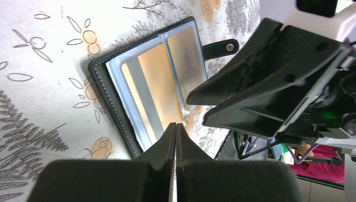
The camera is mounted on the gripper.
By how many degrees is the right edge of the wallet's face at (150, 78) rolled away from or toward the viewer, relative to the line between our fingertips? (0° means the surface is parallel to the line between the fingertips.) 56 deg away from the viewer
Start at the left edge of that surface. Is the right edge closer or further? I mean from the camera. further
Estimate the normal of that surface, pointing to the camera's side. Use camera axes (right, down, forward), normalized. x=0.83, y=0.05, z=-0.56
